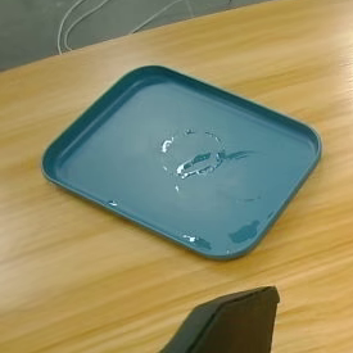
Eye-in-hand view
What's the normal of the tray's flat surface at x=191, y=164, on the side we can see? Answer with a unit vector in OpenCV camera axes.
(-0.40, -0.61, -0.68)
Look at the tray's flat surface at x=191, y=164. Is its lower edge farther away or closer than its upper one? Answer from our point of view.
closer
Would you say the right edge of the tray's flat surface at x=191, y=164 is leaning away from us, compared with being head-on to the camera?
no
